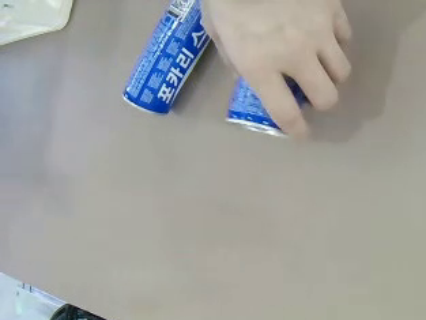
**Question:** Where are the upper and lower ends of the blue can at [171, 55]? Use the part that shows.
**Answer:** [201, 2] and [143, 109]

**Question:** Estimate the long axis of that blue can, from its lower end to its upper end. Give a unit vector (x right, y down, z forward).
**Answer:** x=0.43, y=-0.83, z=-0.35

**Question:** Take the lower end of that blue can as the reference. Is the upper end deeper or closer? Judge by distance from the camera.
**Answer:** closer

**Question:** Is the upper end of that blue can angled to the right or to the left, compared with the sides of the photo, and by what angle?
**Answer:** right by 28 degrees

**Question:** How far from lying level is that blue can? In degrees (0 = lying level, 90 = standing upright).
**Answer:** 1 degree

